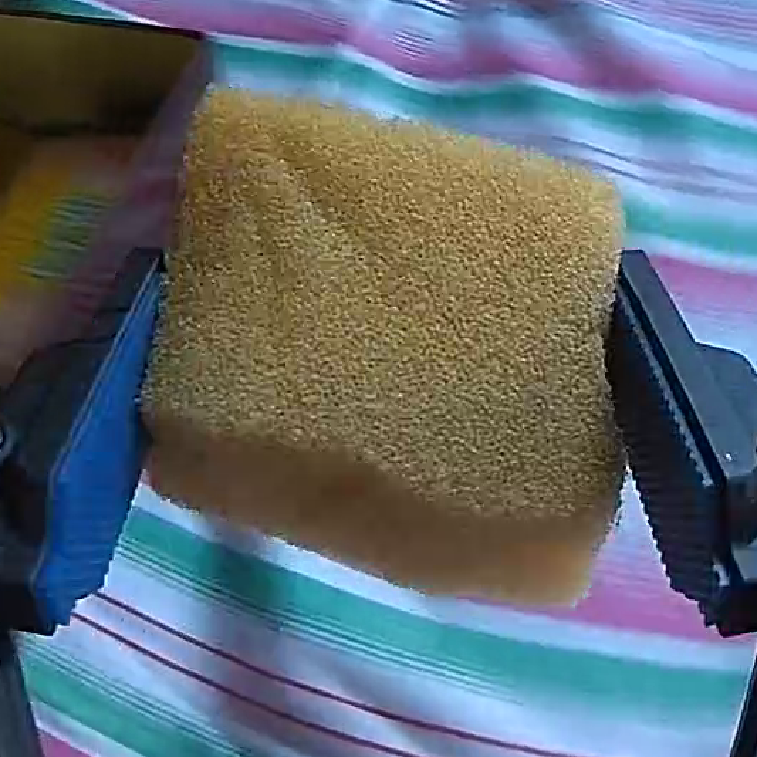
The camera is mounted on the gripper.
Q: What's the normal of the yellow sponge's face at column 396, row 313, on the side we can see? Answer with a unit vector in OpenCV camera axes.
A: [0.02, -0.36, -0.93]
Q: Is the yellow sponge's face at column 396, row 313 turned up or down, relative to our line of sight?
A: Up.
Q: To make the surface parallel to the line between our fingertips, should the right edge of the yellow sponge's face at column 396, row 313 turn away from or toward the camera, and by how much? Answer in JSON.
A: {"turn": "toward", "degrees": 1}
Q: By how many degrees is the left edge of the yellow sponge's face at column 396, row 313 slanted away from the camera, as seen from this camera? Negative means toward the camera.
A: -2
